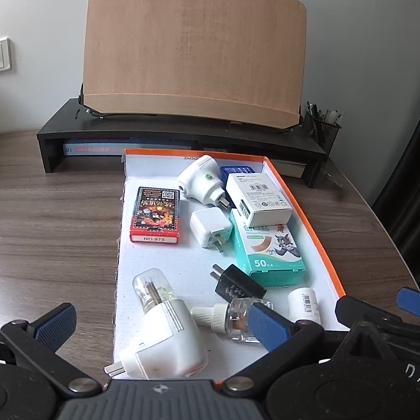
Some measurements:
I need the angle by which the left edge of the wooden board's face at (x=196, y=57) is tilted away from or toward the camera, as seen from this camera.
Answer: toward the camera by 8°
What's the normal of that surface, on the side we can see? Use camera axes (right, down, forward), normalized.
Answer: [0.17, 0.41, -0.90]
